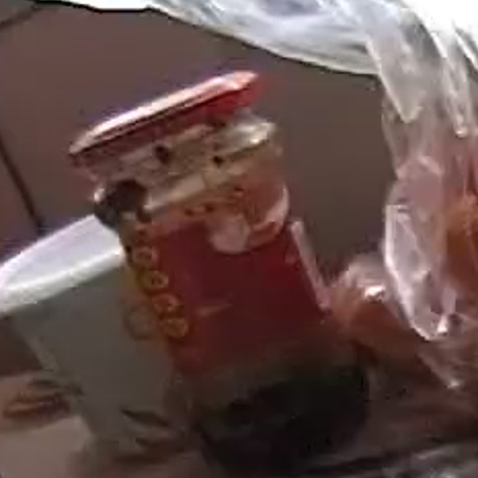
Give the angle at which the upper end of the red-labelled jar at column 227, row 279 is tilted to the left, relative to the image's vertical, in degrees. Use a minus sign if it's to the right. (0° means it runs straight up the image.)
21
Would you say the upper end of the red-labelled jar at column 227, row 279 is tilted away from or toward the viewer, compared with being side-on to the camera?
toward
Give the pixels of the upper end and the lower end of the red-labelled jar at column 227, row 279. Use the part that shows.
column 156, row 97 and column 301, row 464
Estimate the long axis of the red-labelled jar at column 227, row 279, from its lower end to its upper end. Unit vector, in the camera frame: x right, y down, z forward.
(-0.35, -0.91, -0.21)
